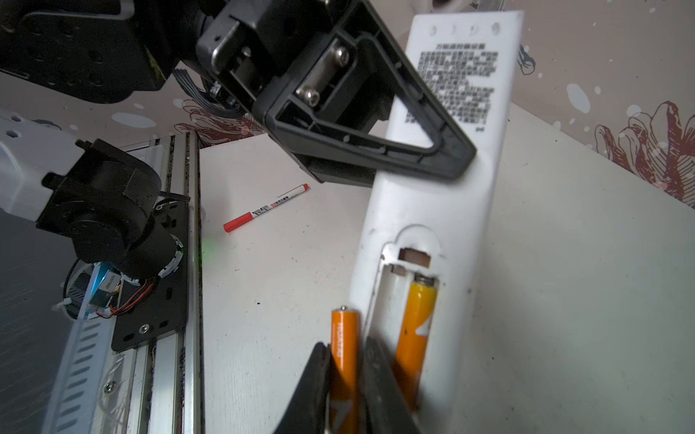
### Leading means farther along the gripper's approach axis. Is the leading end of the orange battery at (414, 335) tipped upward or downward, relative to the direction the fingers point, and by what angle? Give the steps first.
Ends: upper (425, 275); lower (401, 406)
Axis, lower to upper (right, down, forward): [0.23, -0.97, 0.12]
Fingers: [-0.01, -0.46, 0.89]
Result: 56° up

